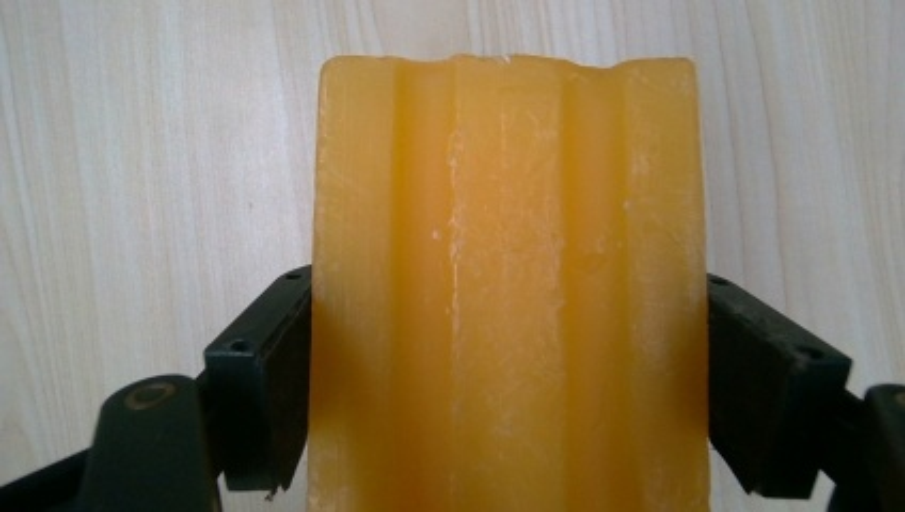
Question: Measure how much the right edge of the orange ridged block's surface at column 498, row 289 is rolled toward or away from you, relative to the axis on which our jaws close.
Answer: toward by 2°

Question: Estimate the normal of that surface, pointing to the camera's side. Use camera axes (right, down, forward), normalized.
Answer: (-0.03, -0.06, -1.00)

